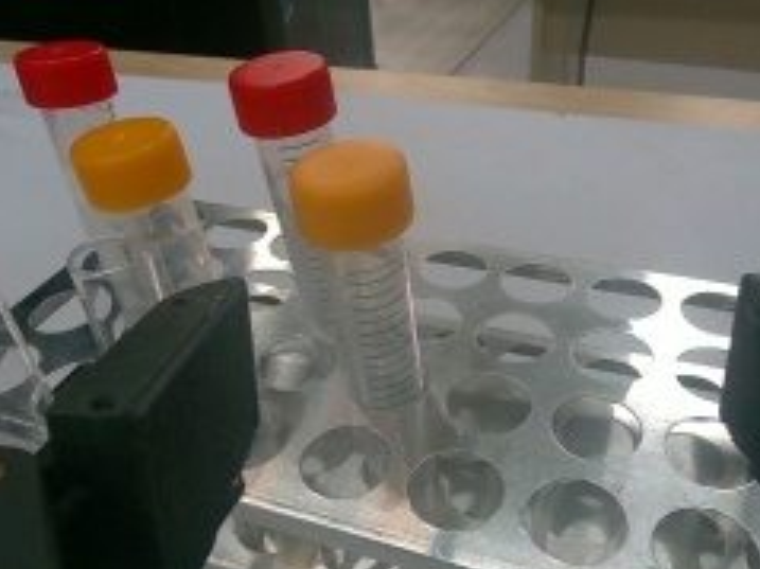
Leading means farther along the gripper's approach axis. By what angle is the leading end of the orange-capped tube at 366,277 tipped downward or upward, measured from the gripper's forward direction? down by 64 deg
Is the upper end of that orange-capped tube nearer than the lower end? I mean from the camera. yes
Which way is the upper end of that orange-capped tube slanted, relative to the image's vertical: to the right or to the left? left
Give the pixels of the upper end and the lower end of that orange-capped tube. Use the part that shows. 342,142 and 390,407
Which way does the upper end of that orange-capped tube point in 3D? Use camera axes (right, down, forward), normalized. (-0.12, -0.76, -0.64)
